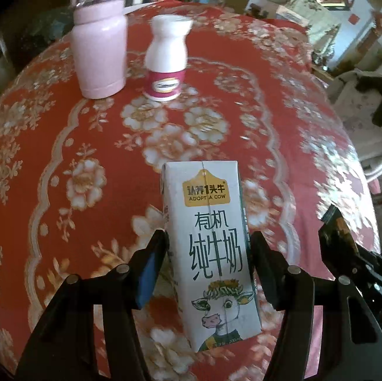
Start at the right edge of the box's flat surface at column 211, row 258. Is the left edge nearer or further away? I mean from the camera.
Nearer
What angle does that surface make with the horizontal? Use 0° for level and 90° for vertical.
8°
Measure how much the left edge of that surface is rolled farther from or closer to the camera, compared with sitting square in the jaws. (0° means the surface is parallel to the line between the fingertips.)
Closer to the camera by 11°
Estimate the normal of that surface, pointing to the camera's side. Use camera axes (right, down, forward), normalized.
[0.12, -0.26, -0.96]
